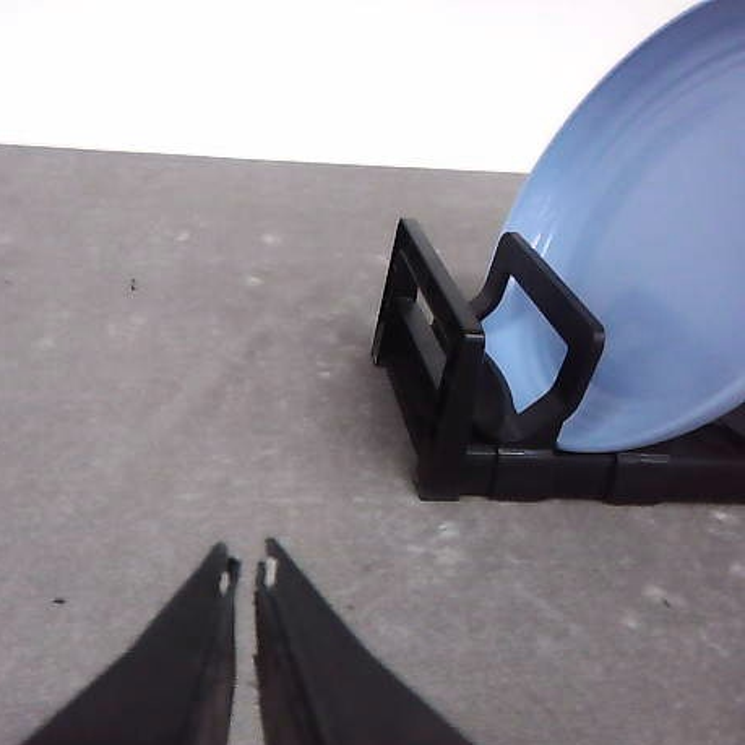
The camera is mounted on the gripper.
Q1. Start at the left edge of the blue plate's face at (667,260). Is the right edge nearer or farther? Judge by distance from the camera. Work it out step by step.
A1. Normal (right, down, forward): (-0.86, -0.32, -0.41)
Result: nearer

